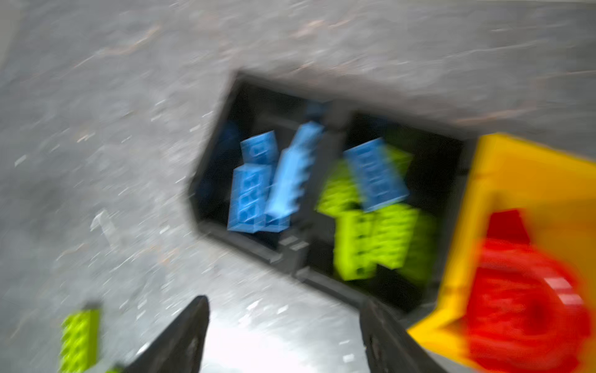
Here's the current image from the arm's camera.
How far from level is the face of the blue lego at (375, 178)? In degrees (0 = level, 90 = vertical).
13 deg.
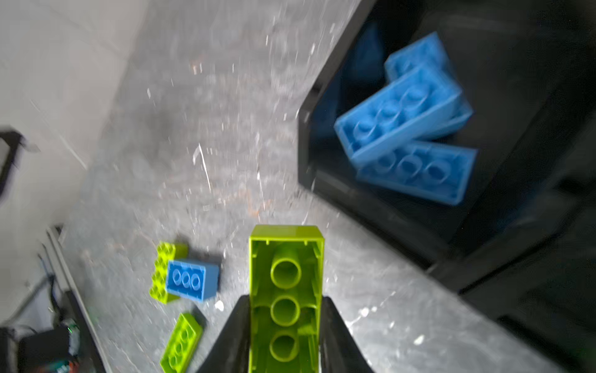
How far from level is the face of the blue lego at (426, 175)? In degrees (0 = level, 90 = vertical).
1 deg.
